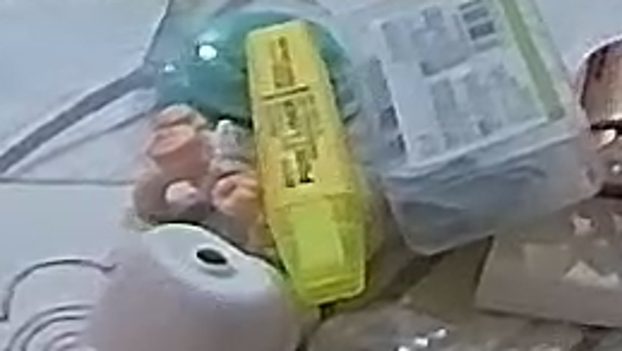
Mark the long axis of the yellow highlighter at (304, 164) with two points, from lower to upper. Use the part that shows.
(332, 305) and (277, 21)

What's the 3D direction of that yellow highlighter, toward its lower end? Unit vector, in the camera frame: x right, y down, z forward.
[0.15, 0.80, -0.58]

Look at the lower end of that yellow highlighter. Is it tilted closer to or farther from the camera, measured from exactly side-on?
closer to the camera

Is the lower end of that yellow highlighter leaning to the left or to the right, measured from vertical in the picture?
to the right

